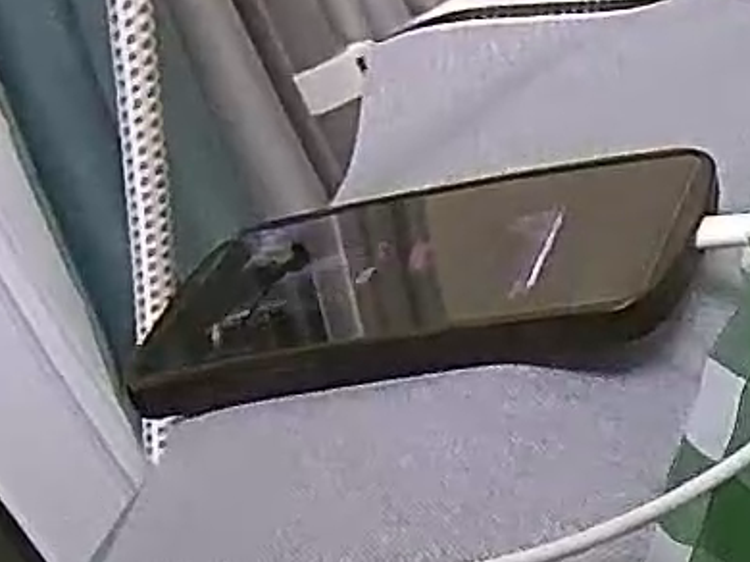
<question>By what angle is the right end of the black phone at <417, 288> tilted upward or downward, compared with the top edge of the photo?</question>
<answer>Up by 12 deg</answer>
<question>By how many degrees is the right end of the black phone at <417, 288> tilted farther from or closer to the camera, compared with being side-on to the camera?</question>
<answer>Closer by 25 deg</answer>
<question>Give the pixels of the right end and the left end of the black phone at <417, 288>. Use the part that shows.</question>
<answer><723, 234> and <120, 361></answer>
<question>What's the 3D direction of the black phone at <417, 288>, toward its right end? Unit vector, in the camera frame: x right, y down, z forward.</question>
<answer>x=0.89, y=-0.15, z=-0.43</answer>
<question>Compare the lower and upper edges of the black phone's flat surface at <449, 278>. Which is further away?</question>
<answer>Upper</answer>
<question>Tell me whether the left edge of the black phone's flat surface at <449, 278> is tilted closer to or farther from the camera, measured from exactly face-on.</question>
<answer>Farther</answer>
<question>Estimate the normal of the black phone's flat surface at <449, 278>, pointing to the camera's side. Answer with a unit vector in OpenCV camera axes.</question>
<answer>x=-0.36, y=-0.82, z=-0.45</answer>
